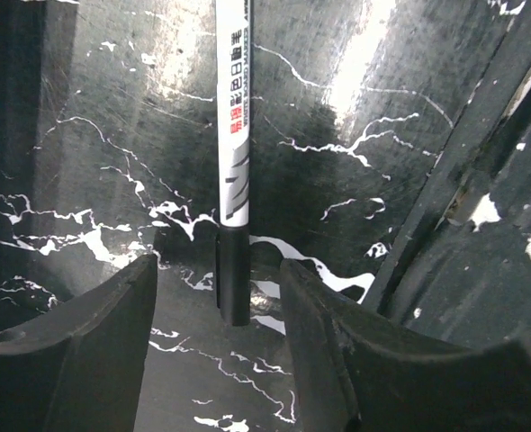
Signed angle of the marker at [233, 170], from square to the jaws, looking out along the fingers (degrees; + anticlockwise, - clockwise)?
0

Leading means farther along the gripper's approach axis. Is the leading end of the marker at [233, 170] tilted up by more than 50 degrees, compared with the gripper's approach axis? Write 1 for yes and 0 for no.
1

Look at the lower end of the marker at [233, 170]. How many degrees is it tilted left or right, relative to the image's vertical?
1 degree left

